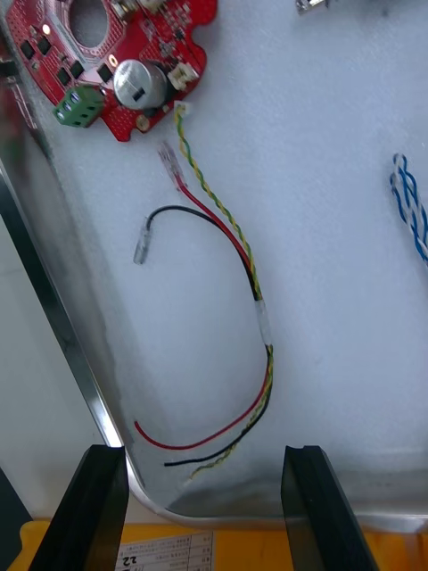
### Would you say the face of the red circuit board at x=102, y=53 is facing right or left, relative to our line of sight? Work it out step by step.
Normal (right, down, forward): x=-0.29, y=0.46, z=-0.84
Result: Left.

